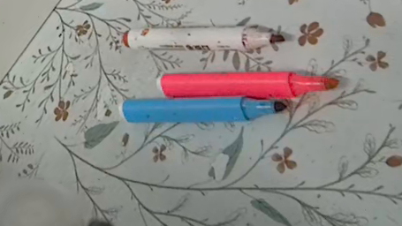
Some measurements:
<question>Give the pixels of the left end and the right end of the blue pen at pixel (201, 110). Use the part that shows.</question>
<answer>(122, 111) and (284, 109)</answer>
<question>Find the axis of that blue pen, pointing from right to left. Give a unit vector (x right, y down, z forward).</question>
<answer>[-0.87, 0.04, 0.50]</answer>
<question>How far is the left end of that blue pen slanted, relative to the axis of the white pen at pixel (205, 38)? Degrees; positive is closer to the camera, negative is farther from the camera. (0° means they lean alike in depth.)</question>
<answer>1</answer>
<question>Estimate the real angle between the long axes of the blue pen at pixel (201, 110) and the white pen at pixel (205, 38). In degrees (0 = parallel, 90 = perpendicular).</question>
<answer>5 degrees</answer>
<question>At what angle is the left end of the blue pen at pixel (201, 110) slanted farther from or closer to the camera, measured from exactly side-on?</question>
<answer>farther by 30 degrees</answer>
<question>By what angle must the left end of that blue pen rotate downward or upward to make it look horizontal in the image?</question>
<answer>turn it up by 1 degree</answer>
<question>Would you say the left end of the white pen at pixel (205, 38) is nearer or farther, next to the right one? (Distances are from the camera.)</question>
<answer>farther</answer>
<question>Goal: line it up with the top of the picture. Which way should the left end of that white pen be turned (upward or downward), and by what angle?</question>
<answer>turn it up by 1 degree</answer>
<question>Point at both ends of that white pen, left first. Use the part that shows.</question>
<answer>(122, 39) and (294, 37)</answer>
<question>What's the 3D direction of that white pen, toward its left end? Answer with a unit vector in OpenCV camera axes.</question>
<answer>[-0.85, -0.04, 0.52]</answer>
